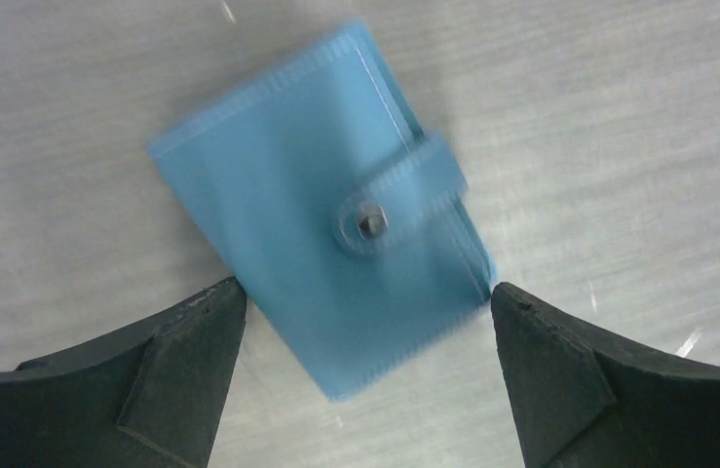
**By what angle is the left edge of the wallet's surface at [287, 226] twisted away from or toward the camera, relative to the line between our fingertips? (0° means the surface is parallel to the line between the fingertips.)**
6° toward

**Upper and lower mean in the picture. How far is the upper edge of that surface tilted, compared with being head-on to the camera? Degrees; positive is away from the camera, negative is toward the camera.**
-12

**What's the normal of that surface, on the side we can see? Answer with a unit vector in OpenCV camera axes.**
[0.08, 0.23, -0.97]

